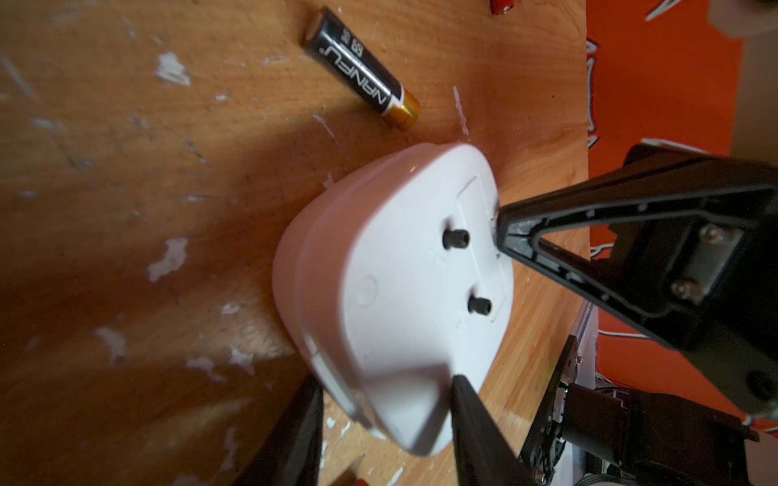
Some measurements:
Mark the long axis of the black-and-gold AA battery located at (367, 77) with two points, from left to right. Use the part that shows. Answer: (311, 23) and (414, 123)
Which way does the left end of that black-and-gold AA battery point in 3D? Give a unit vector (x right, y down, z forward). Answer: x=-0.68, y=-0.28, z=-0.68
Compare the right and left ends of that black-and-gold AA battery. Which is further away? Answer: The right end.
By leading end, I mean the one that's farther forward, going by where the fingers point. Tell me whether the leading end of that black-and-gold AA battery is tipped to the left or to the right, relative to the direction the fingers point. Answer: To the right.
